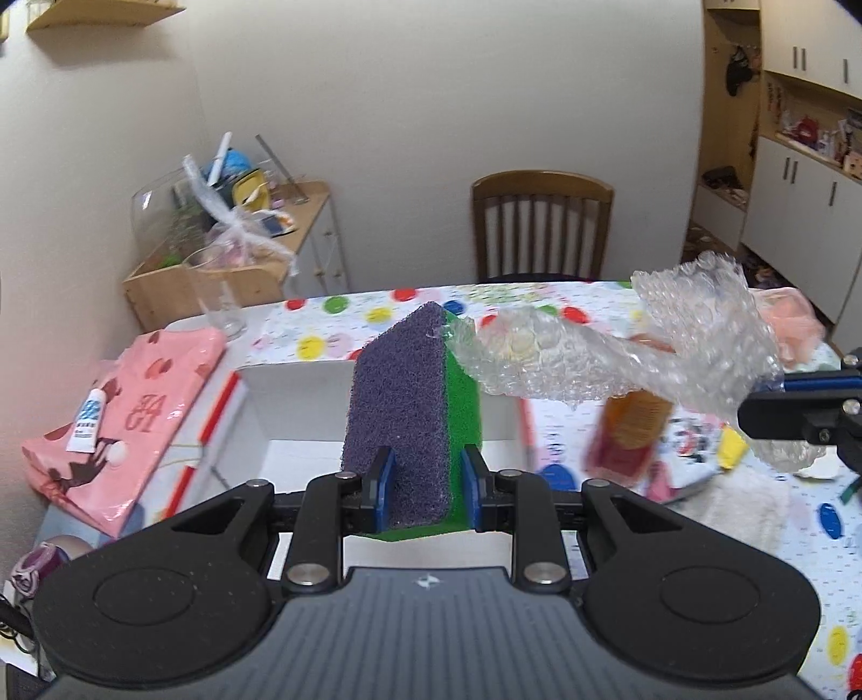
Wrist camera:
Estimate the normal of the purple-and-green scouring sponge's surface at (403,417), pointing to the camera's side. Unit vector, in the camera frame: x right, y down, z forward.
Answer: x=-0.65, y=-0.49, z=-0.58
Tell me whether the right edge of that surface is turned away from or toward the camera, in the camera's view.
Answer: Toward the camera.
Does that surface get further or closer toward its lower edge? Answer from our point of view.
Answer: Closer.
